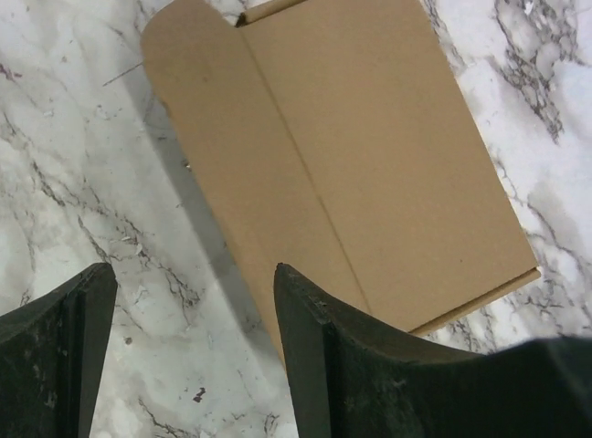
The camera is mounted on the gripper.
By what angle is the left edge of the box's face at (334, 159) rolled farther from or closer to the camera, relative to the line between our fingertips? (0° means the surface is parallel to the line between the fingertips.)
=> Closer by 5°.
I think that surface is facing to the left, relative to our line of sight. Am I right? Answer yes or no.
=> No.
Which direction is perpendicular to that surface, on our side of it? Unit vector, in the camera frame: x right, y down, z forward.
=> x=0.30, y=-0.03, z=-0.95
